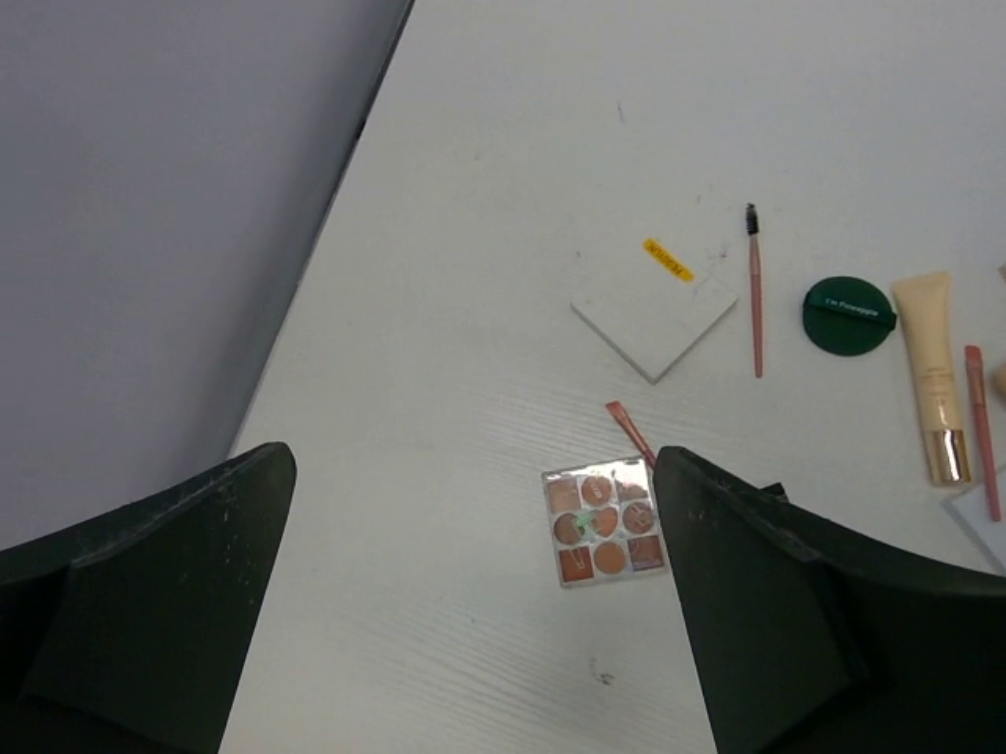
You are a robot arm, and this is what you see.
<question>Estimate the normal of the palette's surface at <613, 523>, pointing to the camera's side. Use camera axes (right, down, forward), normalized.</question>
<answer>(-0.18, -0.27, -0.94)</answer>
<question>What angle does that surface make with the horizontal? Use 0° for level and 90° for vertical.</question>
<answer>1°</answer>
